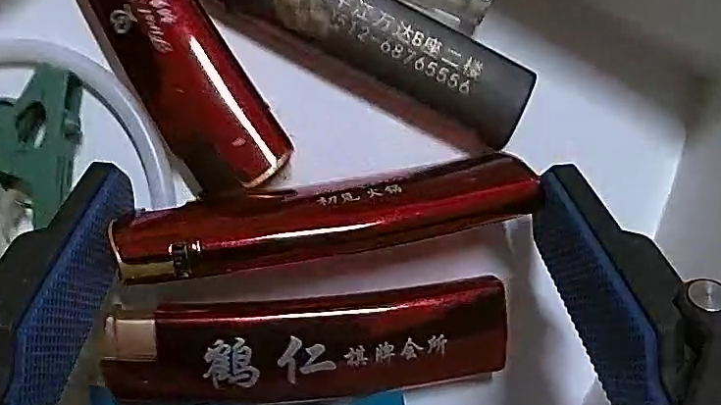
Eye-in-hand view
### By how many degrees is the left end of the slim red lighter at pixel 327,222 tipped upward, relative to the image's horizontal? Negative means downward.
-10

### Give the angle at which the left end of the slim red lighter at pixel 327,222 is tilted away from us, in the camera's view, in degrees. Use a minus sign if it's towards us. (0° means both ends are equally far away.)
-7

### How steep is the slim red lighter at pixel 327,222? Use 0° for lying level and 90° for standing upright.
2 degrees

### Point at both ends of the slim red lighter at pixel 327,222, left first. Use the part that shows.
113,250 and 539,176

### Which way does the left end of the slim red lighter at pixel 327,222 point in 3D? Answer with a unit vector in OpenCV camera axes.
(-0.97, 0.18, -0.16)

